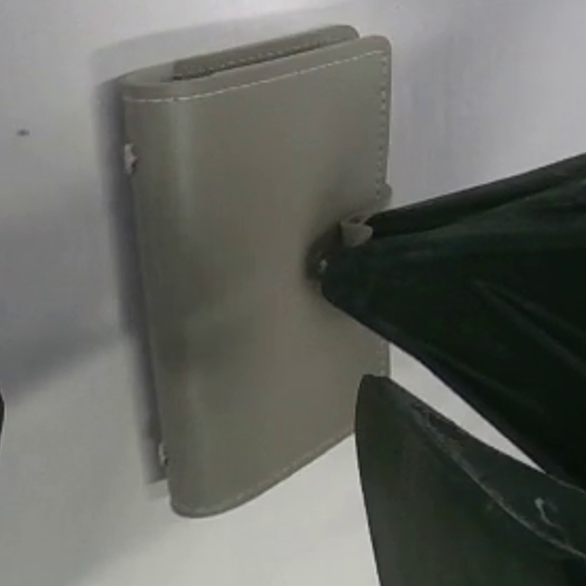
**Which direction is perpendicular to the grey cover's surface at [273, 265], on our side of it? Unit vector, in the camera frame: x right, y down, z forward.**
[0.67, 0.26, -0.69]

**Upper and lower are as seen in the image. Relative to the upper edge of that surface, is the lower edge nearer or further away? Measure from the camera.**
Further away.

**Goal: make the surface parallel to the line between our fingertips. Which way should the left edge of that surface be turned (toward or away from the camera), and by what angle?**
Turn it 37° away from the camera.

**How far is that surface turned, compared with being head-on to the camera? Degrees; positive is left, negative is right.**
-43

